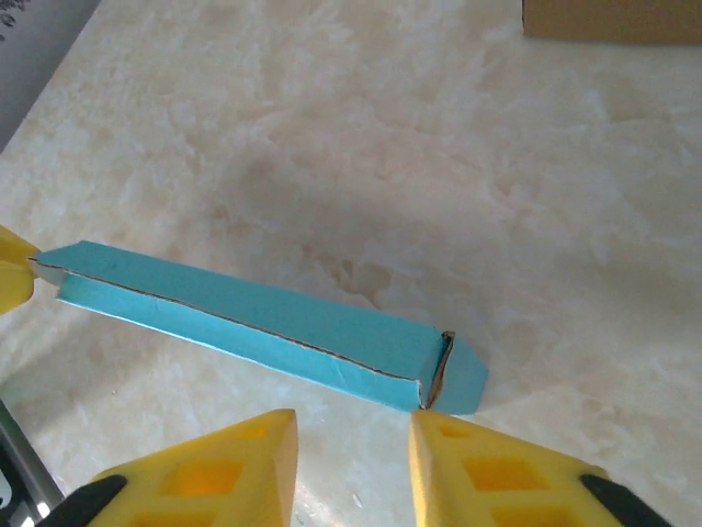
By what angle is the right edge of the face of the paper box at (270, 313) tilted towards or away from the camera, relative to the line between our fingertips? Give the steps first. Normal (right, down, forward): x=-0.02, y=-0.85, z=-0.53
Line between the fingertips: x=1.00, y=0.00, z=0.00
Result: towards by 1 deg
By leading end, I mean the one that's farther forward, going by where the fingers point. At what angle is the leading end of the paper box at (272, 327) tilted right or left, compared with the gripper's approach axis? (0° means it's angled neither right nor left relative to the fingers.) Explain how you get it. Ends: left (32, 255); right (483, 390)
Axis, right to left (right, down, forward): x=-0.91, y=-0.20, z=0.36
Fingers: x=0.00, y=-0.43, z=0.91
Result: left by 66 deg
